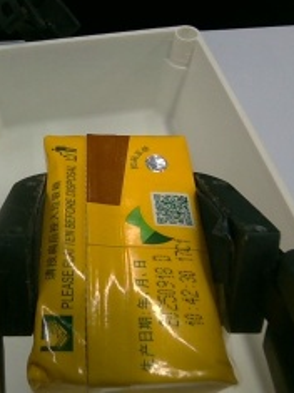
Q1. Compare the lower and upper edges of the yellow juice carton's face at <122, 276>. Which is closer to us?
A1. the lower edge

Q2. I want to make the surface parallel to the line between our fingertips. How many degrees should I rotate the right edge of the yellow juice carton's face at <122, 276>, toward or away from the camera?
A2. turn it 2° toward the camera

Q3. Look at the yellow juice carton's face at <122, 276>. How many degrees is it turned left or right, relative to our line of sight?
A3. 6° right

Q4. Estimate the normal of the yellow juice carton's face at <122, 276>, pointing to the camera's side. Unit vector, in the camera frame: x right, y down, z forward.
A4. [0.15, -0.53, -0.83]

